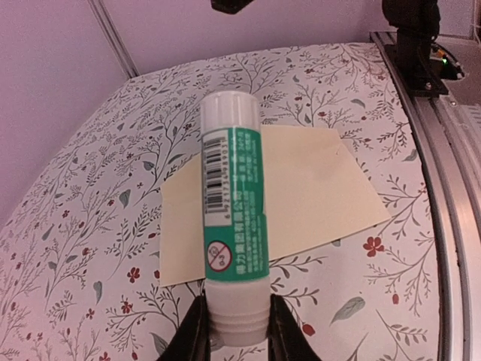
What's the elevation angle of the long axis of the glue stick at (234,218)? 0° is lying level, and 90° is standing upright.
33 deg
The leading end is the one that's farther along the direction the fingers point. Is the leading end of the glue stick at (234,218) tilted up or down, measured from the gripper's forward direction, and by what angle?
54 deg up
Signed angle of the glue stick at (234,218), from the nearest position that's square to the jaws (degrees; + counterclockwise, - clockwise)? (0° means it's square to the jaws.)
3
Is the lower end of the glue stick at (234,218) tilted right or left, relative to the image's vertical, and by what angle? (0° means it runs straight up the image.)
2 deg right
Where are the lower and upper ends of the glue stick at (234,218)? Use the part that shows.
(240,346) and (229,91)
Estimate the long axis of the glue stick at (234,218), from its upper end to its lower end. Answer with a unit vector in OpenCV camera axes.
[0.05, 0.99, -0.17]
